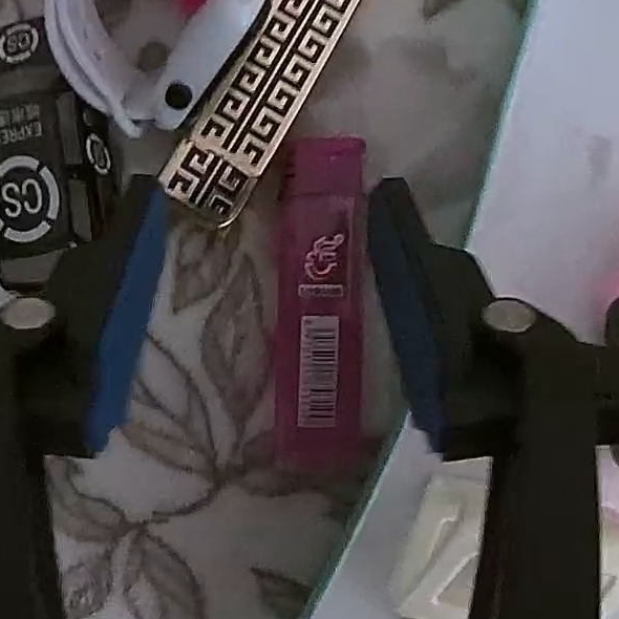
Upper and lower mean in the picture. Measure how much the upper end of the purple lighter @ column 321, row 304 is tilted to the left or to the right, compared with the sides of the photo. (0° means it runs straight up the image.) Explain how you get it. Ends: upper column 322, row 136; lower column 317, row 470
Result: 1 deg to the right
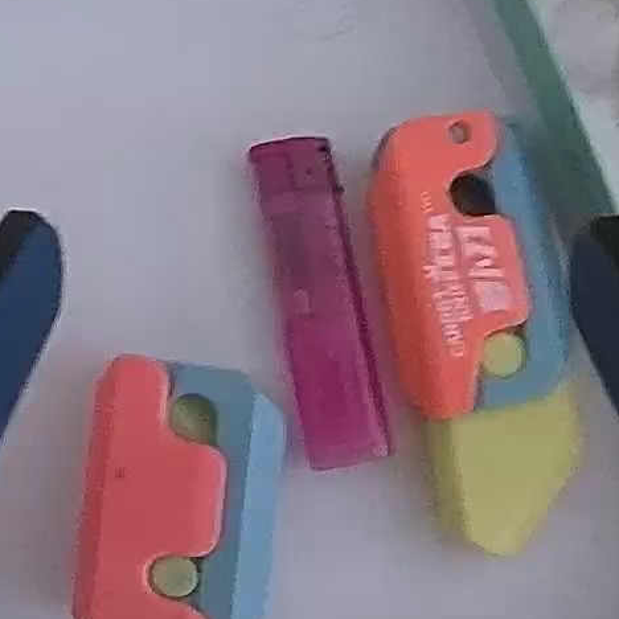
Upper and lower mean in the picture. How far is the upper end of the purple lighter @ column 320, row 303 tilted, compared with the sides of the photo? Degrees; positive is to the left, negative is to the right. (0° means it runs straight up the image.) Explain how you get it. Ends: upper column 290, row 136; lower column 351, row 468
Result: 11
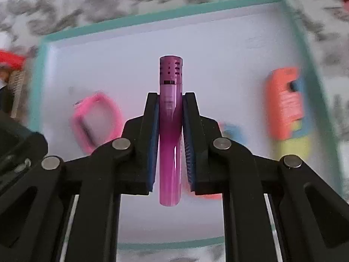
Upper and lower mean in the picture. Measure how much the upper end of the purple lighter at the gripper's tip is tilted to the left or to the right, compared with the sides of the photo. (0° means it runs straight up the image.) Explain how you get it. Ends: upper column 171, row 56; lower column 169, row 205
Result: 1 deg to the right
